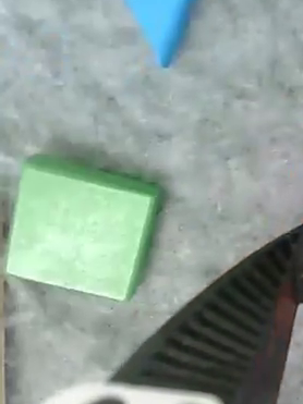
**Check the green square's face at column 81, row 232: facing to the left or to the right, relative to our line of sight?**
Left

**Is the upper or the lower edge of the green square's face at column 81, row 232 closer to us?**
Upper

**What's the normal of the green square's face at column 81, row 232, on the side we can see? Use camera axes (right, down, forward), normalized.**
[-0.34, 0.30, -0.89]

